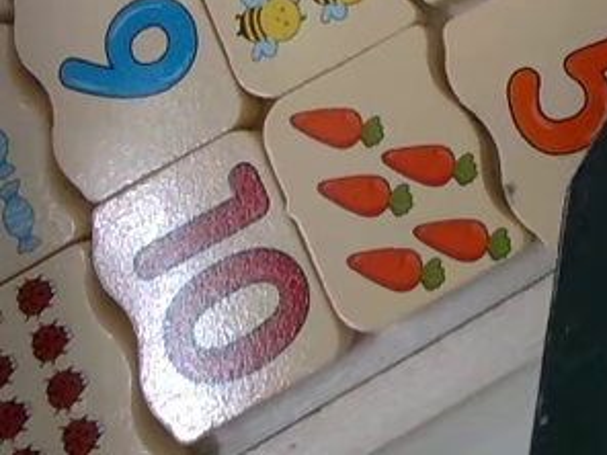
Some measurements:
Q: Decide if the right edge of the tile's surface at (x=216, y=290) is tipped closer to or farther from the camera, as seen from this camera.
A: closer to the camera
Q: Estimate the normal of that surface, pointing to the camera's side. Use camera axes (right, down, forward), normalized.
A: [-0.43, 0.10, -0.90]
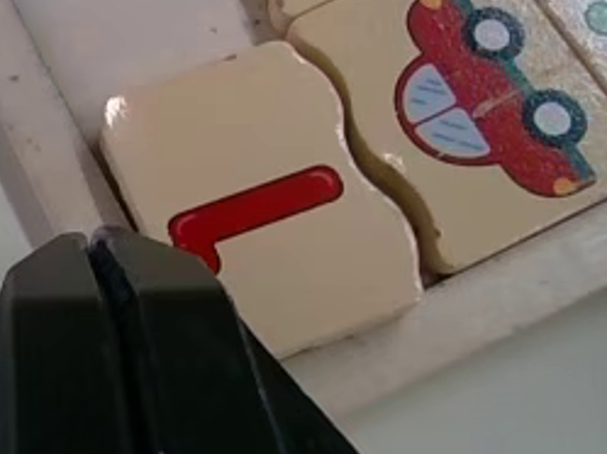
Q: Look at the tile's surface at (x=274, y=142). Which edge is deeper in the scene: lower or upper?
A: the upper edge
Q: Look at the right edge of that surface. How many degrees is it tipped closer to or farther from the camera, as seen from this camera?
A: 9° farther from the camera
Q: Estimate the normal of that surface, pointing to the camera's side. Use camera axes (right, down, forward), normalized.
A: [0.18, -0.26, -0.95]
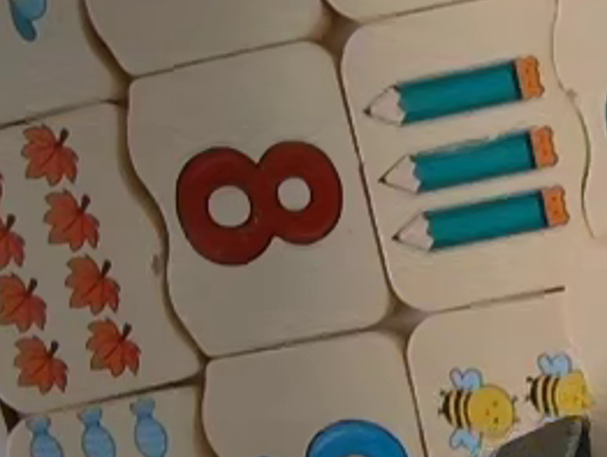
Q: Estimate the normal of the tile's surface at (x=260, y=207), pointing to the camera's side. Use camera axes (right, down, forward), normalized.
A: [-0.35, 0.05, -0.93]
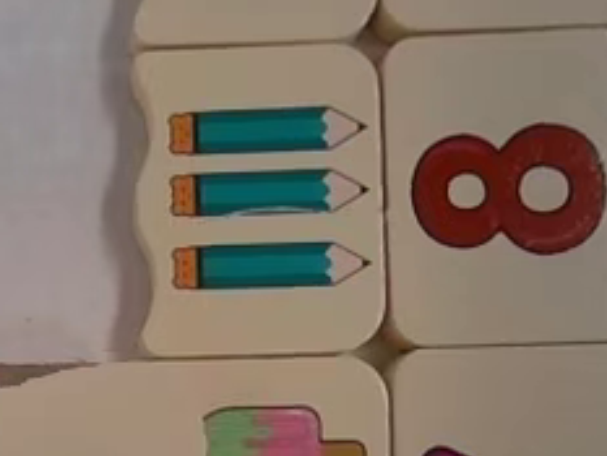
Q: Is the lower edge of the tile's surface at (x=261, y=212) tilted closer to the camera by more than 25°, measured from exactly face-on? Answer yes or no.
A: no
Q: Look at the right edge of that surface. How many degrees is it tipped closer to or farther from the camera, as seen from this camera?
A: 11° farther from the camera
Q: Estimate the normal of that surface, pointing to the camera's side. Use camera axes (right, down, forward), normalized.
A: [0.23, -0.22, -0.95]
